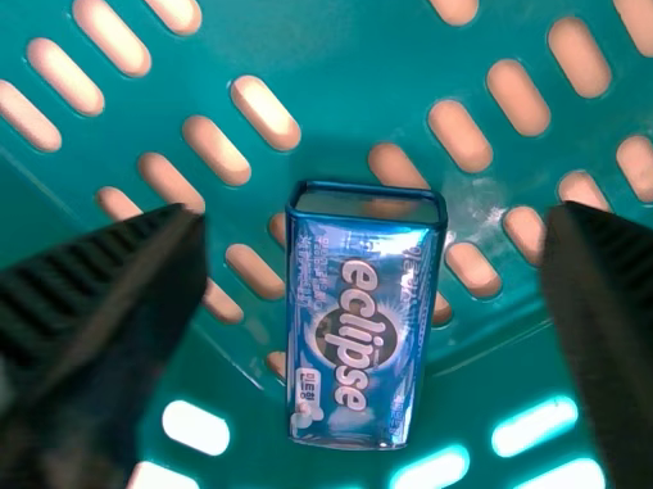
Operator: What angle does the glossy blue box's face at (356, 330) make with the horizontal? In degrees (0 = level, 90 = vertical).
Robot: 1 degree
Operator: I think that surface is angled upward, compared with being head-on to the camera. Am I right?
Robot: no
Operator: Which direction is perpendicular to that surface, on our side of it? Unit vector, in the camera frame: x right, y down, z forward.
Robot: (-0.14, 0.49, -0.86)
